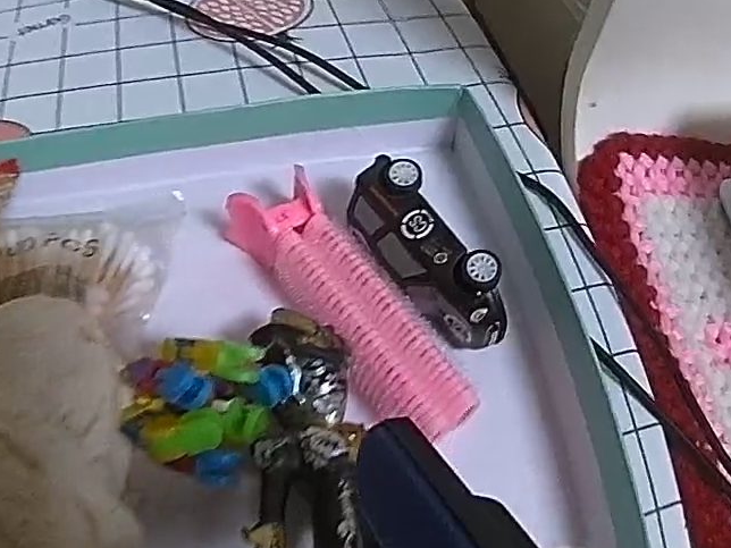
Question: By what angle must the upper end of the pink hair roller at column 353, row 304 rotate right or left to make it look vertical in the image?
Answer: Turn it right by 39°.

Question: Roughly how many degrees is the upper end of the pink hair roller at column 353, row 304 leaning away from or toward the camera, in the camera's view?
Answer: Away from the camera by 23°.

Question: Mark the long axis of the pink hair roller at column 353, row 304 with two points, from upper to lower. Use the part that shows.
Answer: column 247, row 180 and column 453, row 431

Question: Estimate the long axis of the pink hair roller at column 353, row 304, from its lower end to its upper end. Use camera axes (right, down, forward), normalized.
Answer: (-0.61, -0.69, 0.39)

